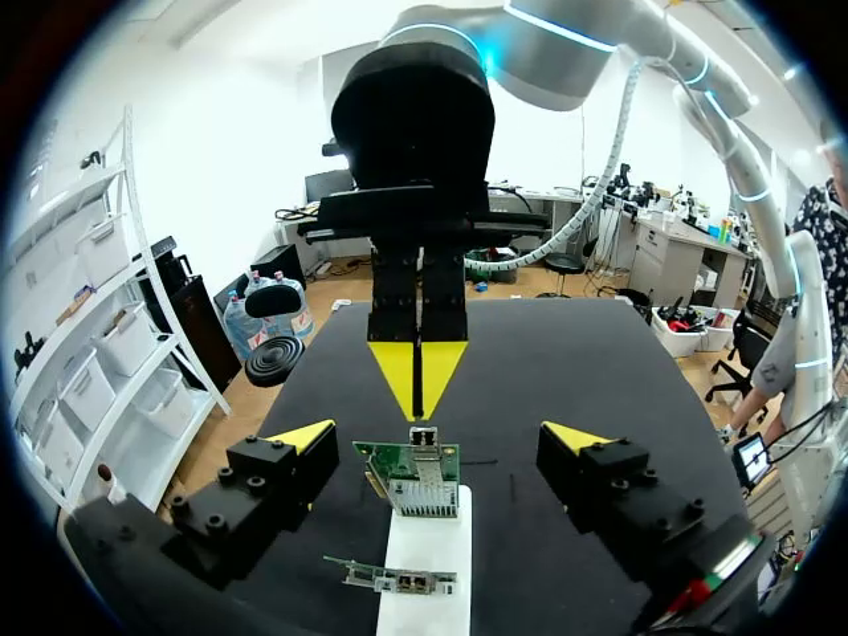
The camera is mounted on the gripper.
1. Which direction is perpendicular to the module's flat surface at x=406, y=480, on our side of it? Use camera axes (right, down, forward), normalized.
[-0.12, 0.49, -0.87]
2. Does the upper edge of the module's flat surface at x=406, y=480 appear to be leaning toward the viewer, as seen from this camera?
yes
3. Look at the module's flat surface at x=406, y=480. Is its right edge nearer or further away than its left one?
nearer
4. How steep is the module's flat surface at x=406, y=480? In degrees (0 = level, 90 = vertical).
86 degrees
